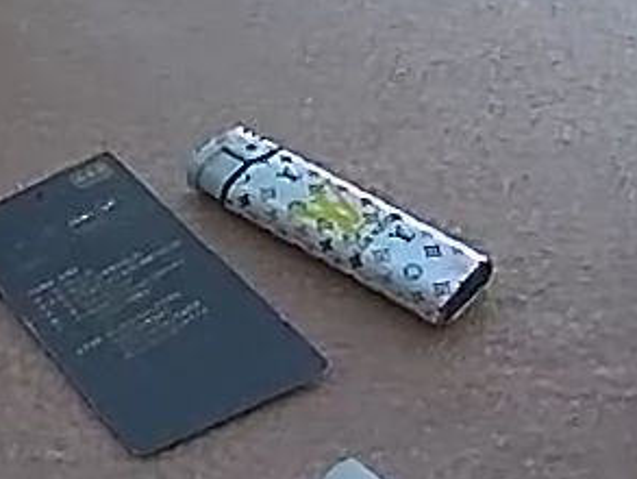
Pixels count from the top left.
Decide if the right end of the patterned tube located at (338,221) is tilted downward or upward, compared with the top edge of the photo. downward
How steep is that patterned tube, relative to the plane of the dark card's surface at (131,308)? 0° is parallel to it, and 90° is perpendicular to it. 0 deg
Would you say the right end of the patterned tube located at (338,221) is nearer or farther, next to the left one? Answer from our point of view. nearer
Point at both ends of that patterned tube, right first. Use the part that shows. (476,300) and (200,143)
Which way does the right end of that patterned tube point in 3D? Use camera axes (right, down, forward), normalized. [0.77, 0.45, -0.45]
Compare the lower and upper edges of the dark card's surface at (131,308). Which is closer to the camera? the lower edge
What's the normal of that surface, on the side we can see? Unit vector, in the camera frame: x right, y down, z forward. [-0.02, -0.69, -0.72]
